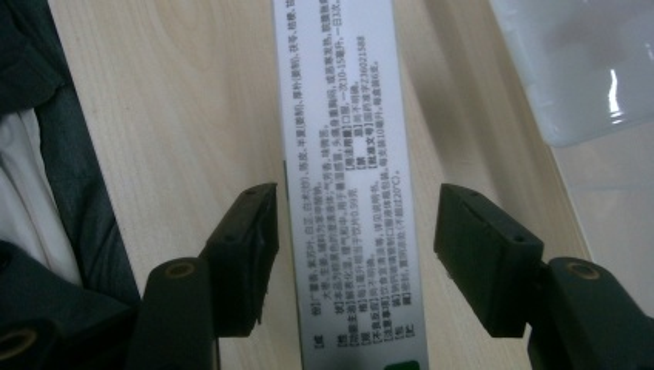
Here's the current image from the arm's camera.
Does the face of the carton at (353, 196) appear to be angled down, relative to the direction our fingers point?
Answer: No.
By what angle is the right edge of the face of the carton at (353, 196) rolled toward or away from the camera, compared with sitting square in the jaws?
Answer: 2° away.
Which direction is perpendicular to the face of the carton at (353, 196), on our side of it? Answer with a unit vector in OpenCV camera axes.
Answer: (0.03, -0.02, -1.00)
